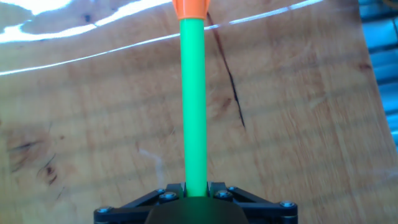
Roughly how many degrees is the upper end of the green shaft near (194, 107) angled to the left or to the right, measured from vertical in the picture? to the left by 2 degrees
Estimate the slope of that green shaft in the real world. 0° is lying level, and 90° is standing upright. 7 degrees
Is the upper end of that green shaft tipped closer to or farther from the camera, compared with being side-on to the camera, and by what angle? closer to the camera by 5 degrees
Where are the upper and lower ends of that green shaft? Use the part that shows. (191, 18) and (198, 196)
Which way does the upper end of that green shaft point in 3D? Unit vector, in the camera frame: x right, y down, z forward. [-0.03, -1.00, -0.09]
